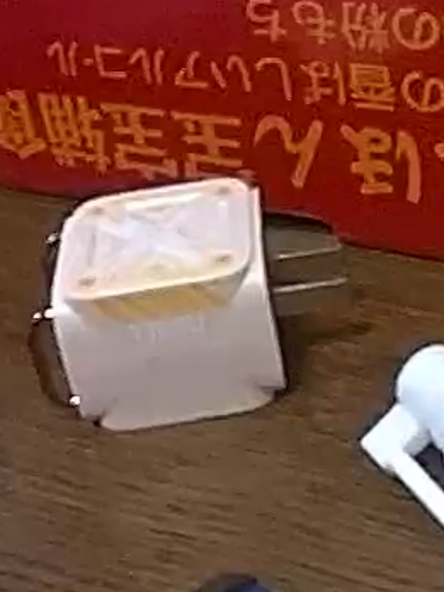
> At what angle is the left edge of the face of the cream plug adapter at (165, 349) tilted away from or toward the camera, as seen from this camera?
Away by 2°
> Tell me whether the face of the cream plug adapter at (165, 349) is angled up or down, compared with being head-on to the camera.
Down
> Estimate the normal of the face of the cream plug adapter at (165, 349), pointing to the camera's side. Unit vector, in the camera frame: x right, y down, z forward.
[0.00, 0.52, -0.85]
